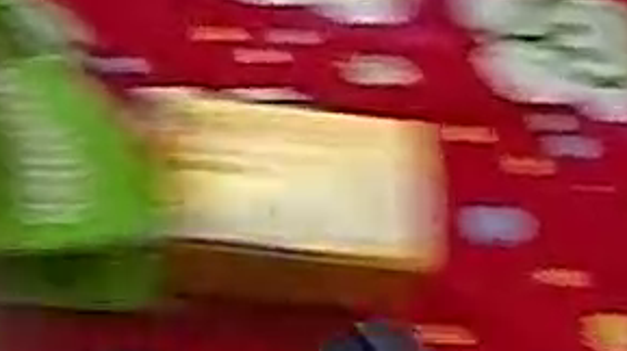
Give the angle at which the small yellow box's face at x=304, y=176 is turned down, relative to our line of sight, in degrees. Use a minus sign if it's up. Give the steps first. Normal (right, down, forward): (0.28, -0.53, -0.80)
Result: -33
